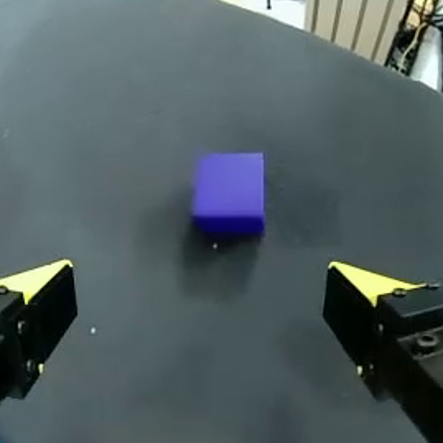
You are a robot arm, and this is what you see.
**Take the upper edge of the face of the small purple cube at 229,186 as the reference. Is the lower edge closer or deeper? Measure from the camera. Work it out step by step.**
Normal (right, down, forward): x=-0.09, y=-0.25, z=-0.96
Result: closer

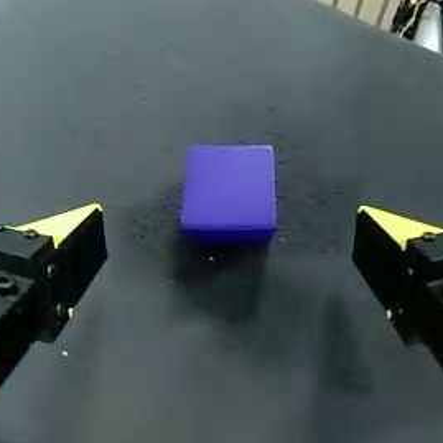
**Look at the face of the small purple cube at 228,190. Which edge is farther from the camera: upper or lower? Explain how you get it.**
Normal (right, down, forward): x=-0.07, y=-0.20, z=-0.98
Result: the upper edge

